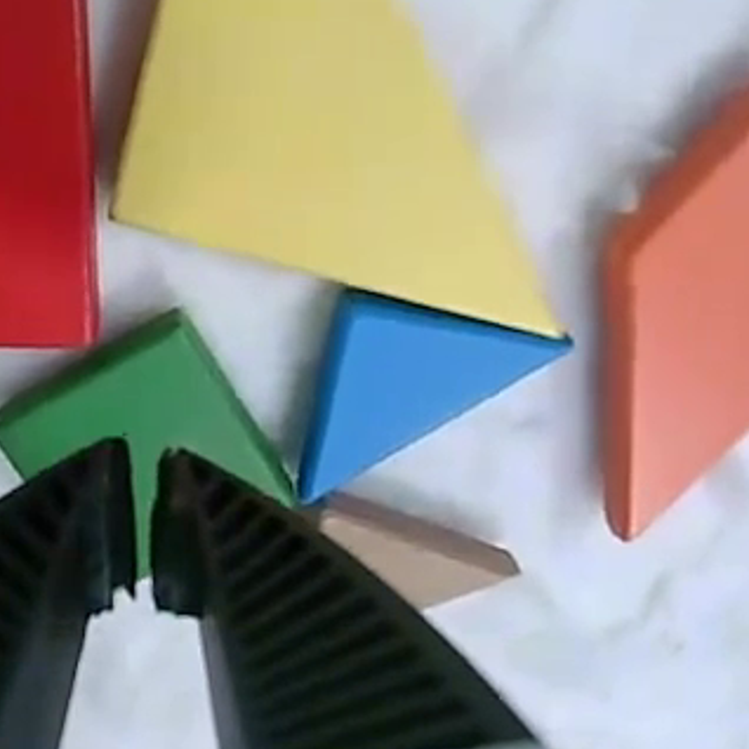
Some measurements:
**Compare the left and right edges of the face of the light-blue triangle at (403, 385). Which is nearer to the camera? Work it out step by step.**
Normal (right, down, forward): [0.15, 0.40, -0.90]
Result: left

